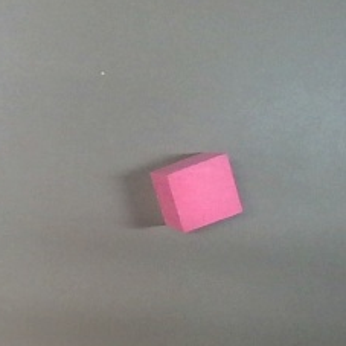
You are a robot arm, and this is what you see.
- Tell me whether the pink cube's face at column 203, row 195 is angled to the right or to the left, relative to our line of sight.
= To the right.
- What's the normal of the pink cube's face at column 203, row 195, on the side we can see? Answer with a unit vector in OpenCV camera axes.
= (0.26, 0.04, -0.96)
